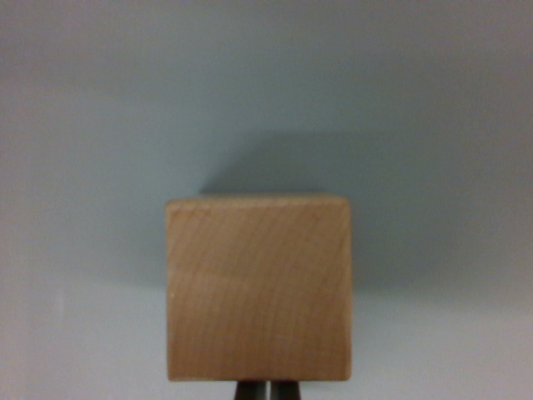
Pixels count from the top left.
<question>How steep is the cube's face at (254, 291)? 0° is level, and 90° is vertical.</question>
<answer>2°.</answer>
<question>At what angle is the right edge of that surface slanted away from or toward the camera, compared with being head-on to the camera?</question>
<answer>5° toward.</answer>
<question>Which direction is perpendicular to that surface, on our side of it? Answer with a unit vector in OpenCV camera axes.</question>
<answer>(-0.06, 0.06, -1.00)</answer>
